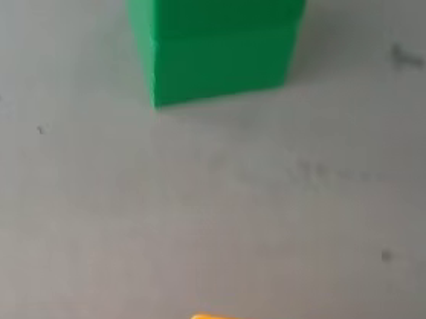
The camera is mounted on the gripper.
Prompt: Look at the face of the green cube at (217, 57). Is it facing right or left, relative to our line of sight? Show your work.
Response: Normal (right, down, forward): [0.23, 0.74, -0.63]
Result: right

